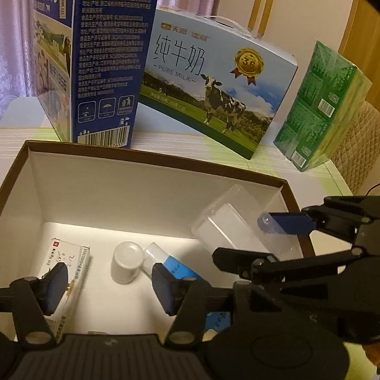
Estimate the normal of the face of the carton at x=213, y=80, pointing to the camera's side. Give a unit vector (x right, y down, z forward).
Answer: x=-0.38, y=0.57, z=-0.73
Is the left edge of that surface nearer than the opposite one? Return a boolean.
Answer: false
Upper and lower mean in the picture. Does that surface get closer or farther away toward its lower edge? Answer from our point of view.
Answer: farther away
